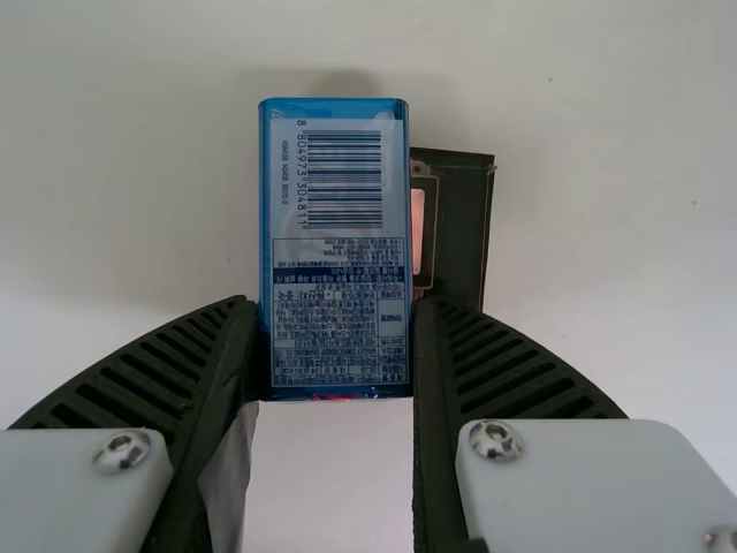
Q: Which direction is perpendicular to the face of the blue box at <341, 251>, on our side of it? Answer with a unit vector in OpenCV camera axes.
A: x=0.05, y=0.02, z=-1.00
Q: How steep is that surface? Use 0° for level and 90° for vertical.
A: 8°
